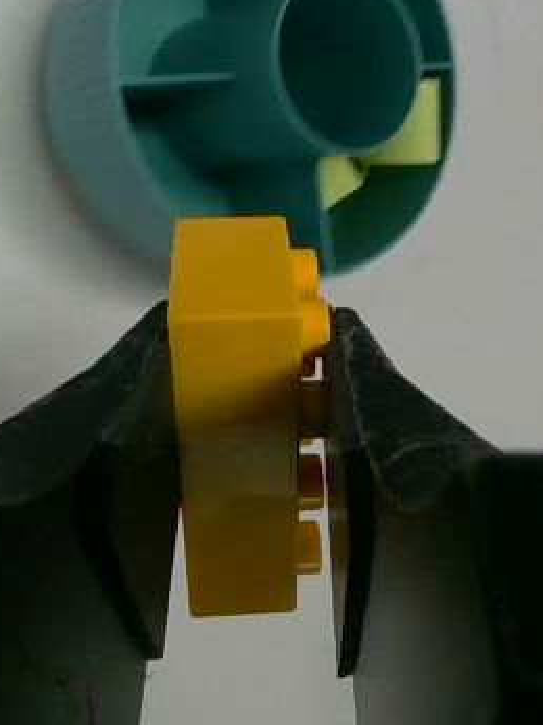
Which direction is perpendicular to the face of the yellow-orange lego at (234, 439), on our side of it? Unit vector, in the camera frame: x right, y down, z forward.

[0.07, 0.52, -0.85]

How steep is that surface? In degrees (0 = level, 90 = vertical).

36 degrees

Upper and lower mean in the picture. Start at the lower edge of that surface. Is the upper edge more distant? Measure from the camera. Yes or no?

No

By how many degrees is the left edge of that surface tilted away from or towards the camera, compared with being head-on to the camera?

2 degrees towards

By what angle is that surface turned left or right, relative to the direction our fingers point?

6 degrees right

